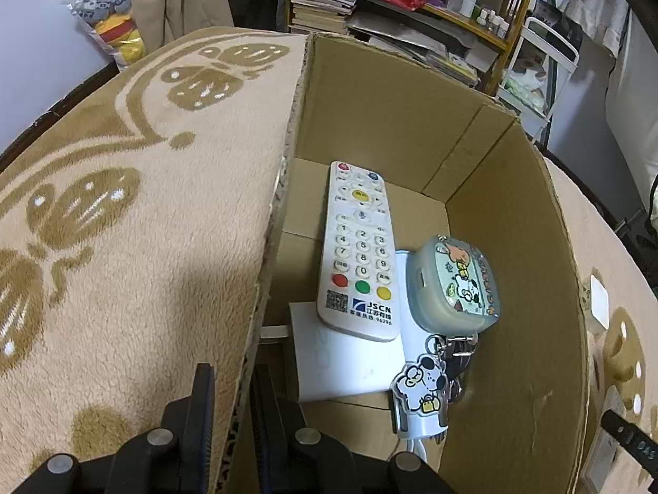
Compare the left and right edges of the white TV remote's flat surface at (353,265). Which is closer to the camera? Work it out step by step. Normal (right, down, forward): (0.27, -0.70, -0.66)
Result: The left edge.
